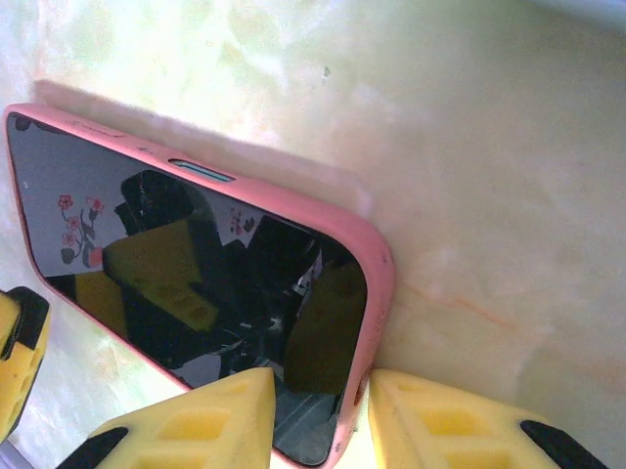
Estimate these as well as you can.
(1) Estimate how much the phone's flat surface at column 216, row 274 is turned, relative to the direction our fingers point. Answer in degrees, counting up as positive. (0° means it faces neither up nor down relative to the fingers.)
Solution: 7
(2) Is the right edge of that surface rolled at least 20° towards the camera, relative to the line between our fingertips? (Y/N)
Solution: Y
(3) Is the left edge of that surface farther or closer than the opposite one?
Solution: Farther.
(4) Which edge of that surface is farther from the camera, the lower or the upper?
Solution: Lower.
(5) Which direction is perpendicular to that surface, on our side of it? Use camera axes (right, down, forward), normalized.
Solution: [-0.52, 0.27, -0.81]
